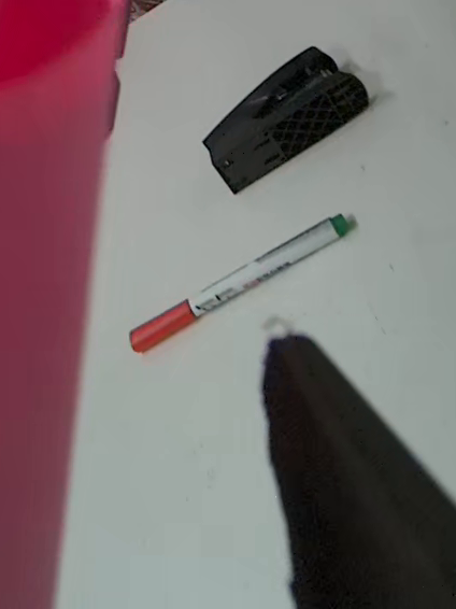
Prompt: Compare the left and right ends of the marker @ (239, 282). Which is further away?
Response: The left end

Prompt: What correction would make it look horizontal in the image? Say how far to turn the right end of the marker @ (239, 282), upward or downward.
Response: Turn it downward by 30 degrees

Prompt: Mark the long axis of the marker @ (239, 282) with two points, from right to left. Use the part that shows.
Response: (349, 218) and (130, 344)

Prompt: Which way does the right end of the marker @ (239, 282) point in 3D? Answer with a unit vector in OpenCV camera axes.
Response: [0.86, -0.47, -0.18]

